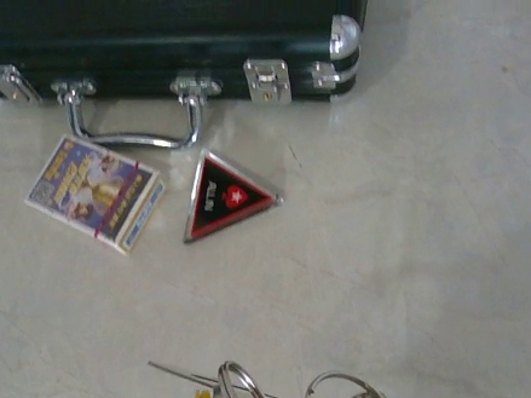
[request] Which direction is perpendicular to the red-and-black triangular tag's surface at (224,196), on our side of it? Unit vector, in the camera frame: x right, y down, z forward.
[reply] x=-0.13, y=-0.44, z=-0.89
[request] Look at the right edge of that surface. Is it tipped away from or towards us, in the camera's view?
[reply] Towards.
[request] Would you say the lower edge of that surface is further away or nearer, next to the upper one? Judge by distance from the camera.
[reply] Nearer.
